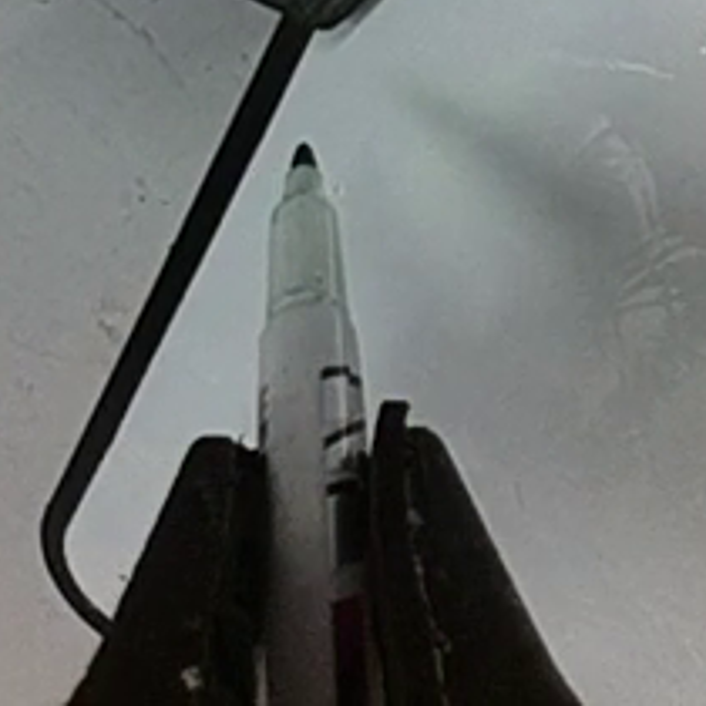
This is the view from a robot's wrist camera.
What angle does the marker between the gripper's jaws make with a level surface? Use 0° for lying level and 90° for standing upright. 34 degrees
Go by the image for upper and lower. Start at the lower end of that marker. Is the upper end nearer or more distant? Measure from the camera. more distant
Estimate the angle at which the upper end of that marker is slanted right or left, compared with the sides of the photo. left by 2 degrees
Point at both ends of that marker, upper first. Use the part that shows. [302, 146] and [326, 705]
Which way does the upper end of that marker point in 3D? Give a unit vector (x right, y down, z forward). [-0.06, -0.59, 0.81]
